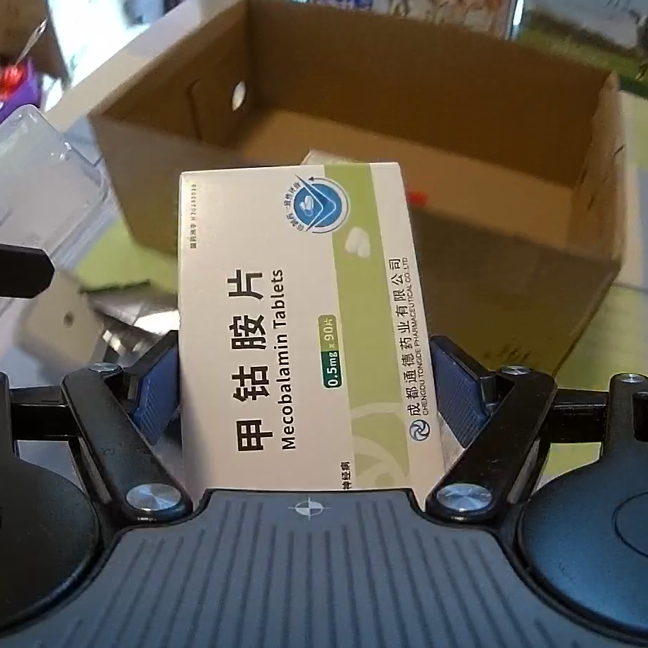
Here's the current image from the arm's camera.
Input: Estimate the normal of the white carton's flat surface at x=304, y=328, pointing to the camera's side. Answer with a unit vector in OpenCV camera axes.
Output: x=0.06, y=-0.25, z=-0.97
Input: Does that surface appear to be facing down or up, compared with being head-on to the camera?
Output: Up.
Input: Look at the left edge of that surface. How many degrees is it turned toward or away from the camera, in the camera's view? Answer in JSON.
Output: {"direction": "toward", "degrees": 2}
